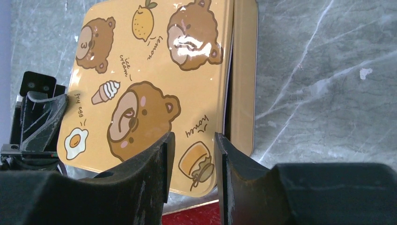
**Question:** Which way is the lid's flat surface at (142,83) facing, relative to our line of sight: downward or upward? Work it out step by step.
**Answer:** Normal (right, down, forward): (-0.41, -0.09, -0.91)
Result: Upward.

